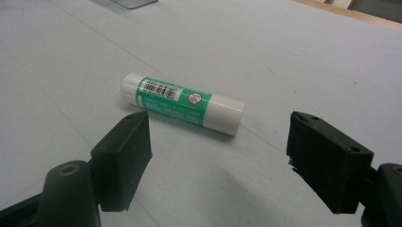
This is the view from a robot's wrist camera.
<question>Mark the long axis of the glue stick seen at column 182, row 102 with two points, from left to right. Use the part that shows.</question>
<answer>column 122, row 84 and column 240, row 120</answer>
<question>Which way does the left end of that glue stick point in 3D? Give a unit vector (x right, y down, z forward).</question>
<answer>x=-0.94, y=-0.29, z=0.18</answer>
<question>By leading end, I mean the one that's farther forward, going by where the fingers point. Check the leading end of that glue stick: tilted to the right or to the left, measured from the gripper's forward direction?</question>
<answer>Left.</answer>
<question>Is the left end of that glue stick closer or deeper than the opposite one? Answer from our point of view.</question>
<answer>Deeper.</answer>
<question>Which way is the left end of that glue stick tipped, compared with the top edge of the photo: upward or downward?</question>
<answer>Up.</answer>
